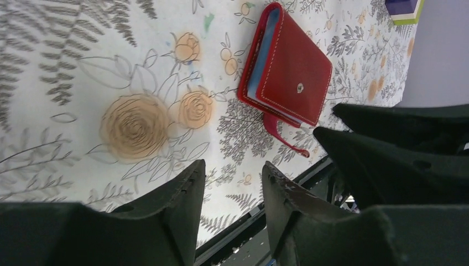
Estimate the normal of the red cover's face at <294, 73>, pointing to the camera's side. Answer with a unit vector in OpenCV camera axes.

x=0.69, y=0.20, z=-0.70

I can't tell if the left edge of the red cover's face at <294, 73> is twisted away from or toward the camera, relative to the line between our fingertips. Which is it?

toward the camera

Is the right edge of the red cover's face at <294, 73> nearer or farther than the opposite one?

farther

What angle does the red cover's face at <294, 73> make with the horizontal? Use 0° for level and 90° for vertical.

2°

